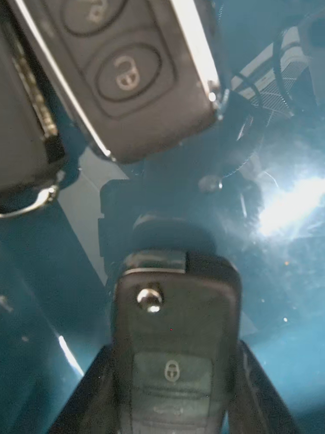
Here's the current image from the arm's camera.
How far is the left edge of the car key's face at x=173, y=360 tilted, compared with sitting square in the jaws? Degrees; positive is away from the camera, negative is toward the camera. 1
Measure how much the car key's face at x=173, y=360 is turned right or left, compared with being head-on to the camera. left by 2 degrees
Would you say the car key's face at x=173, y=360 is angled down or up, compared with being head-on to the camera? down
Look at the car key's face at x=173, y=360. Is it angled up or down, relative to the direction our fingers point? up
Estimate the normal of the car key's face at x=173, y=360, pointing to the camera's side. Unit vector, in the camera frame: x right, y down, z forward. x=-0.07, y=0.30, z=-0.95
